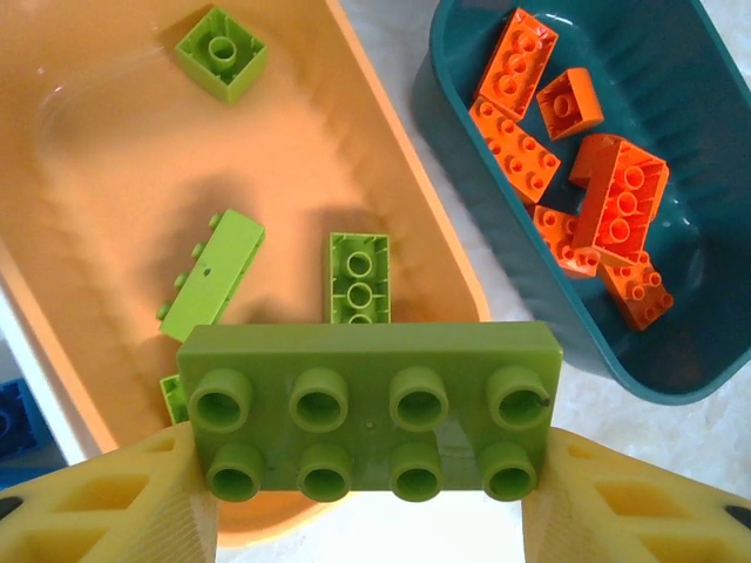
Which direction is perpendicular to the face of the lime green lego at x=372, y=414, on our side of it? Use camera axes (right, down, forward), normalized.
x=0.00, y=0.35, z=-0.94
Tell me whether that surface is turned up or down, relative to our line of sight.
down
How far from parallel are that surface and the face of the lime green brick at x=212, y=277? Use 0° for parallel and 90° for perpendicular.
27 deg
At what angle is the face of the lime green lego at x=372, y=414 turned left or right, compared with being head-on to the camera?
0 deg
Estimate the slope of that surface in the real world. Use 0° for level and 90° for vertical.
27 deg
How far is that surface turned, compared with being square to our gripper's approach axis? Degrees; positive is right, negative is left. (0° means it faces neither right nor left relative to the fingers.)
0
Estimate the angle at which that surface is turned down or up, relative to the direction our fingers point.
5 deg up
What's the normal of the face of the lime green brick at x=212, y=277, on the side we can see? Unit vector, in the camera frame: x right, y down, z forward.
x=0.24, y=-0.05, z=-0.97
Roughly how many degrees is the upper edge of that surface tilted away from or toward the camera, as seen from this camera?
3 deg away from the camera
